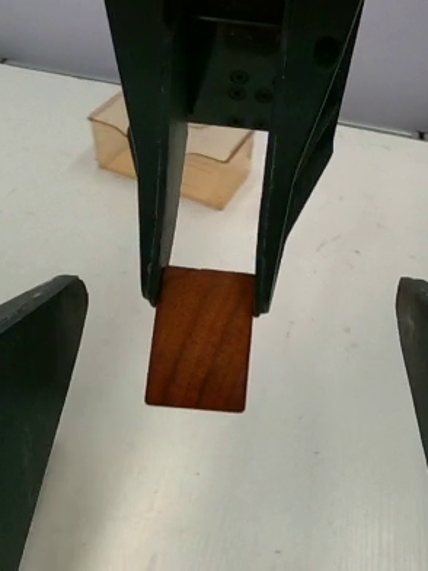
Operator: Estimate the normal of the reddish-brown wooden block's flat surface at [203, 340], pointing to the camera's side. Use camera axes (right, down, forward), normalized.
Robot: [-0.04, -0.22, -0.98]
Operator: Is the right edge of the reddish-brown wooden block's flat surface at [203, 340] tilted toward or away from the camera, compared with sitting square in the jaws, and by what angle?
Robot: away by 2 degrees
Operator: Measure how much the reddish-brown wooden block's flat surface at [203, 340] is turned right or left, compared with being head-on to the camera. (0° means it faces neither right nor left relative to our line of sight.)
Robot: left by 3 degrees
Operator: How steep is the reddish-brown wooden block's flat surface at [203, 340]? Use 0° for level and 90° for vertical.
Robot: 30 degrees
